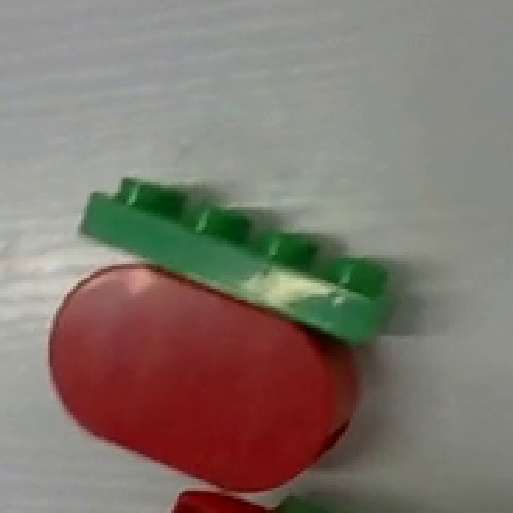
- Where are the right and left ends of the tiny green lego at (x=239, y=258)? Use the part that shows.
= (x=384, y=319) and (x=90, y=195)
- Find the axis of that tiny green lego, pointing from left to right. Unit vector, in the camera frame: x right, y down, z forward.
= x=0.89, y=0.37, z=-0.26
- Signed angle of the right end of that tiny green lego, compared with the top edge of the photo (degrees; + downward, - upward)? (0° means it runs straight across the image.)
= 23
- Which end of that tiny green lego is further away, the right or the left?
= left
